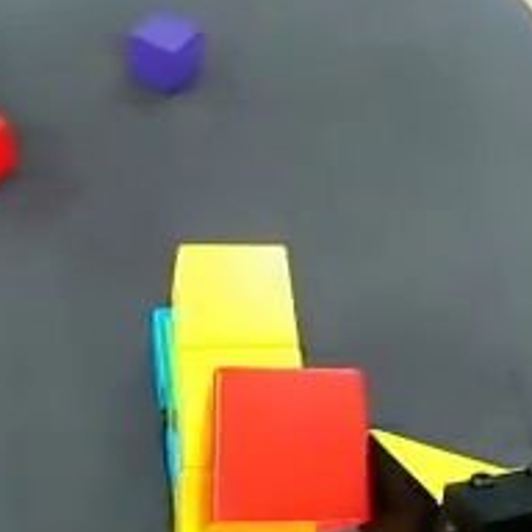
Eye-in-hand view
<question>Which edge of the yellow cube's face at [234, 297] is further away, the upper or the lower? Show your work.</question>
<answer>Normal (right, down, forward): [0.12, -0.50, -0.86]
Result: upper</answer>
